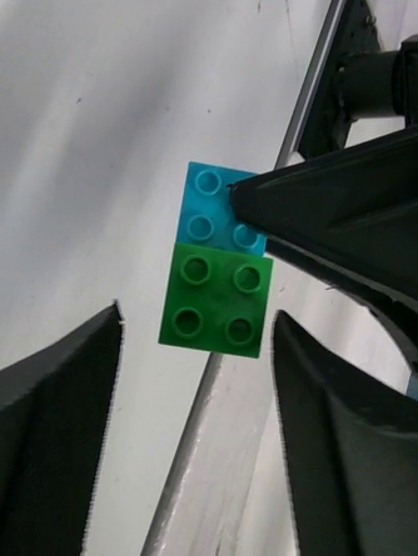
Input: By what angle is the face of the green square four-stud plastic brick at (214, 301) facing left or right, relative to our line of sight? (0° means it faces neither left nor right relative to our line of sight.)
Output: 2 degrees right
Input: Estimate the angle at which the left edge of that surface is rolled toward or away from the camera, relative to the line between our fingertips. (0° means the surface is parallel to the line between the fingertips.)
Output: 3 degrees toward
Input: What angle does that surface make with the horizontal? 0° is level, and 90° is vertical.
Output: 51 degrees
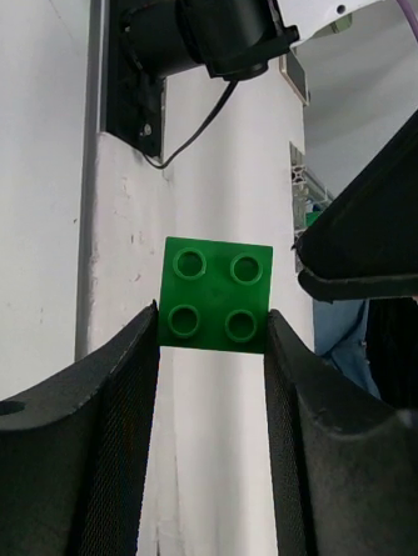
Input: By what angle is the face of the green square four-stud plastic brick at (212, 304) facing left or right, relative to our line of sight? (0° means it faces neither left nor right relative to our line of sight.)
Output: 1 degree left
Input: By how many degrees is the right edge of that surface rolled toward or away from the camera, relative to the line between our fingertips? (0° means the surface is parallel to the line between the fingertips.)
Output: 2 degrees away
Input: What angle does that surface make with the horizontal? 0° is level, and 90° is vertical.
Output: 64 degrees
